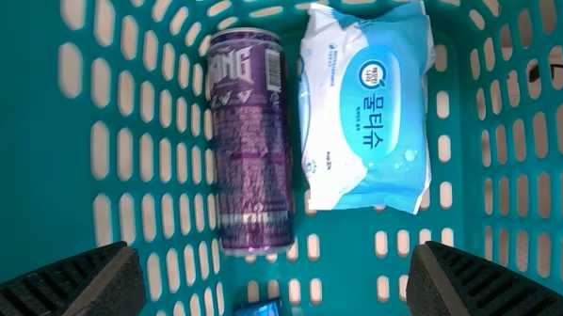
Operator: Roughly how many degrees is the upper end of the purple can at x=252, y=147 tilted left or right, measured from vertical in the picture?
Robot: left by 5 degrees
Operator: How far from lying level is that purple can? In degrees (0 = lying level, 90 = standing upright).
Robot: 2 degrees
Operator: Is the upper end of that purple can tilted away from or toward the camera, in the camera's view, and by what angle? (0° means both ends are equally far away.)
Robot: away by 8 degrees
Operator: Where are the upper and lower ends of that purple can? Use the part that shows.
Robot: x=242, y=28 and x=261, y=254
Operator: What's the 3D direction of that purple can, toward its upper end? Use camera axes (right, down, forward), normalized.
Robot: (-0.07, -0.99, 0.09)
